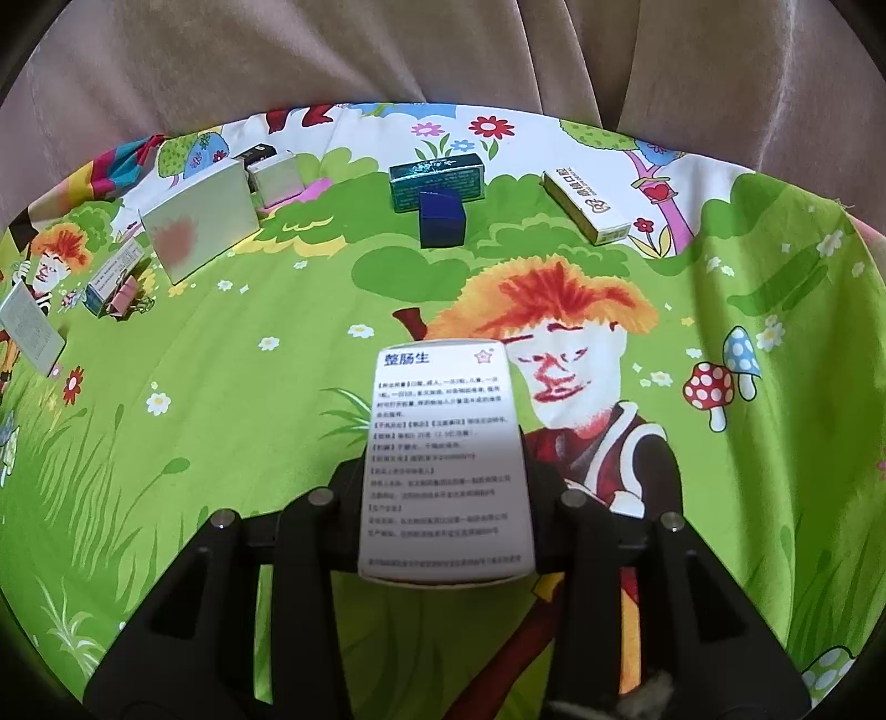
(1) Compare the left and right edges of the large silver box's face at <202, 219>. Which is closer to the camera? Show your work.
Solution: Normal (right, down, forward): x=0.75, y=0.54, z=-0.38
Result: left
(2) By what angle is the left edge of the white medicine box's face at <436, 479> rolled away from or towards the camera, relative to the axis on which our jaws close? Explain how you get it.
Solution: Normal (right, down, forward): x=-0.04, y=-0.62, z=-0.79
Line between the fingertips: x=1.00, y=0.00, z=-0.01
Result: 2° away
